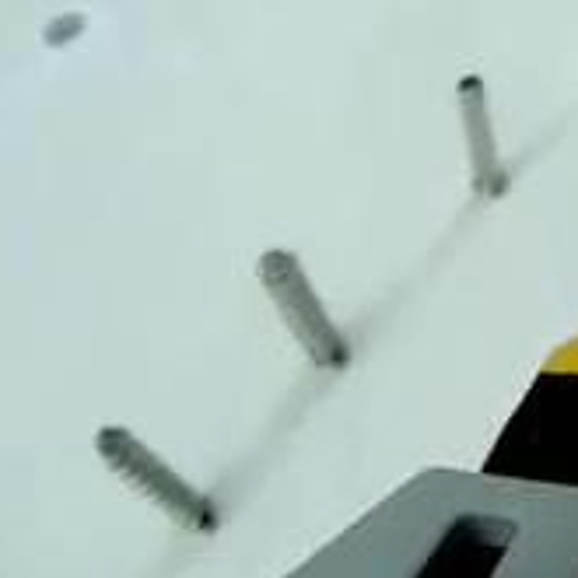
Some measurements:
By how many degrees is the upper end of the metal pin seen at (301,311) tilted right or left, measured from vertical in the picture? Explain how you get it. Ends: upper (267,252); lower (338,367)
Result: 32° left
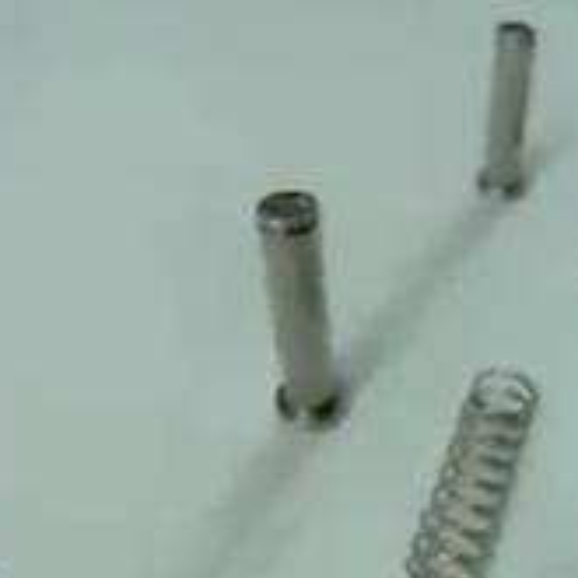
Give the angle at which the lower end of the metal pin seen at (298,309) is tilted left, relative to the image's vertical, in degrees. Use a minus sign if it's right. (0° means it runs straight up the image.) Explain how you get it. Ends: lower (312,427); upper (286,192)
Result: -6
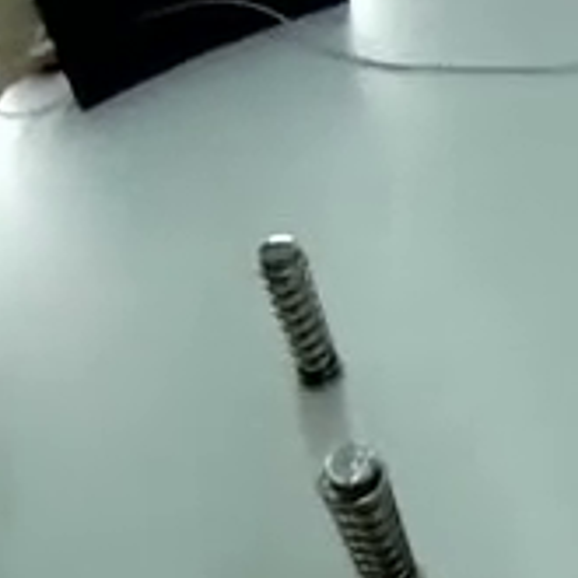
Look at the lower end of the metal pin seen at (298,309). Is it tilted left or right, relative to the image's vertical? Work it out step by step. Ends: lower (324,383); upper (272,236)
Result: right
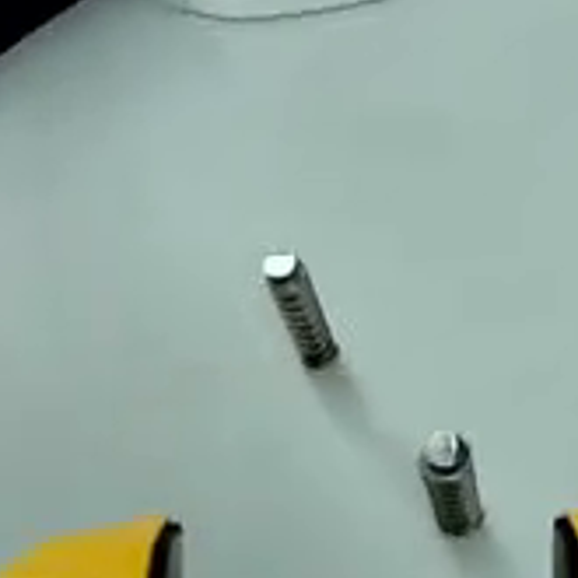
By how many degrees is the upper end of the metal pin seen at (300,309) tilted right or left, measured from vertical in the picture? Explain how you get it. Ends: upper (275,254); lower (325,365)
Result: 24° left
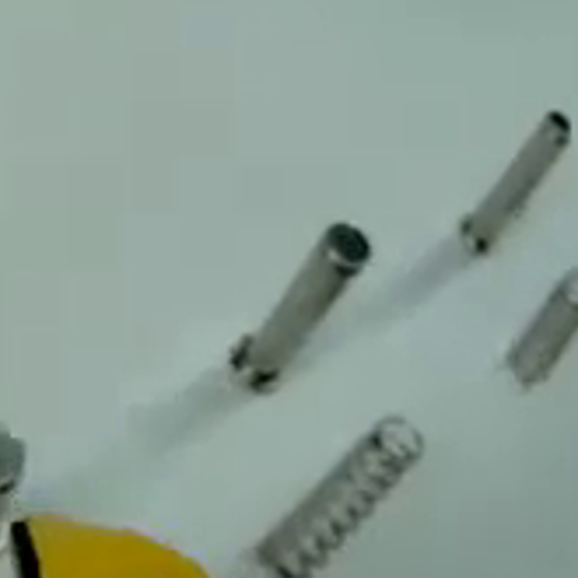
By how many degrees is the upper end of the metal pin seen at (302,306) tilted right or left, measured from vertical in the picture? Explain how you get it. Ends: upper (358,228); lower (242,381)
Result: 37° right
